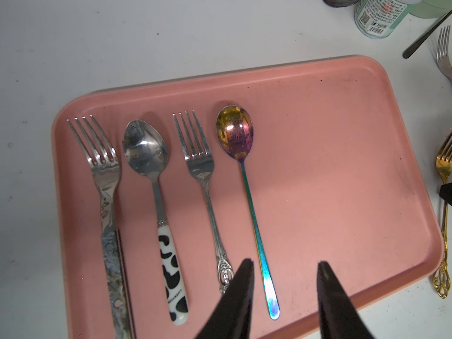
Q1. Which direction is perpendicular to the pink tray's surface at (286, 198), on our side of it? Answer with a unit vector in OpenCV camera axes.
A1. x=-0.09, y=-0.13, z=-0.99

